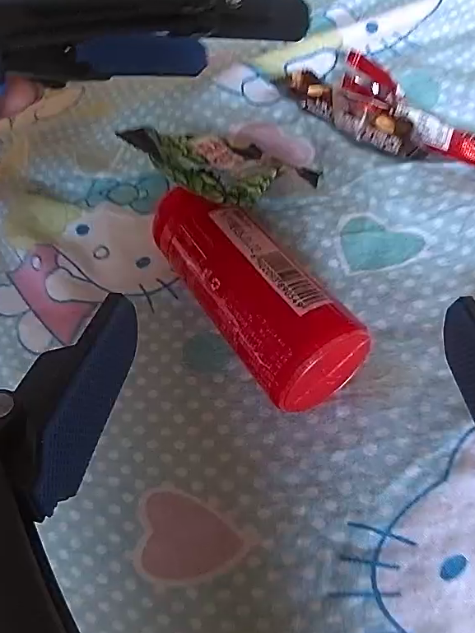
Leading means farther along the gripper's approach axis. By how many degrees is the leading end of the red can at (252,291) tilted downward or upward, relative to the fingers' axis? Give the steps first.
Ends: upper (170,190); lower (338,389)
Axis, lower to upper (right, down, forward): (-0.50, -0.64, 0.58)
Fingers: (0.10, -0.51, 0.85)
Result: 19° upward
